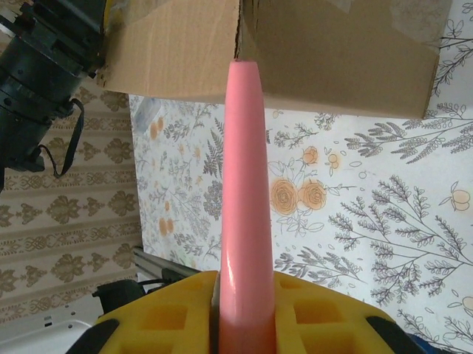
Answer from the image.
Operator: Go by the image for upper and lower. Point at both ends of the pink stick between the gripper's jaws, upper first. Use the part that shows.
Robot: (244, 61) and (249, 353)
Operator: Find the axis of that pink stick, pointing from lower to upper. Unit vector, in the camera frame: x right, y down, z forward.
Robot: [-0.01, -0.94, 0.33]
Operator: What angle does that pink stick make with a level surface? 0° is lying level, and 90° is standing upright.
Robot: 15 degrees
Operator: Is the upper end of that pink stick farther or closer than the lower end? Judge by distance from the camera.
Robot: Farther
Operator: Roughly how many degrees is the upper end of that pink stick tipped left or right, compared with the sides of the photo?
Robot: 1 degree left
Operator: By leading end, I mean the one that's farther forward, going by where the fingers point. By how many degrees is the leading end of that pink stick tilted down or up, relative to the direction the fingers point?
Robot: 46 degrees up
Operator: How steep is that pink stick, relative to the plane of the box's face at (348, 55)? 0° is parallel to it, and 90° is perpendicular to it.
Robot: 29 degrees
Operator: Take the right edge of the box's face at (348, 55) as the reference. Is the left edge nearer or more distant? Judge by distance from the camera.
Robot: Nearer
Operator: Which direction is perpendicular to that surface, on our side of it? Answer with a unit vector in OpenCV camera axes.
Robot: [0.57, 0.23, -0.79]
